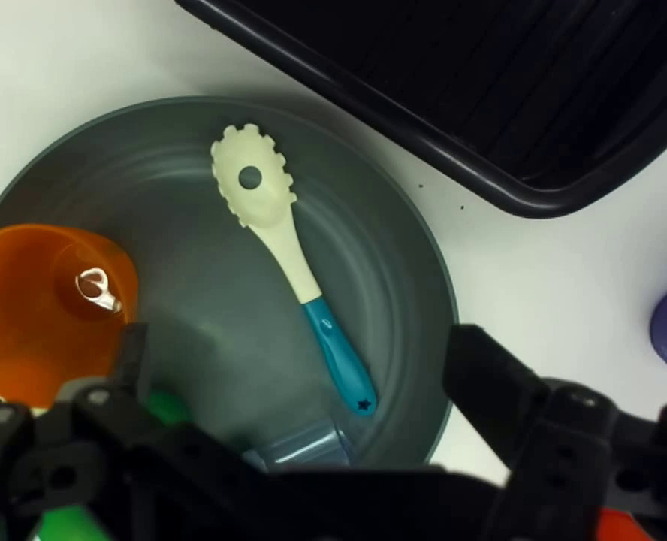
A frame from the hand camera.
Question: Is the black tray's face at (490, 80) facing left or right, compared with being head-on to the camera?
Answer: Right.

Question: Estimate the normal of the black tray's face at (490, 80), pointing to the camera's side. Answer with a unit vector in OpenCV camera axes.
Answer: x=0.13, y=0.18, z=-0.97

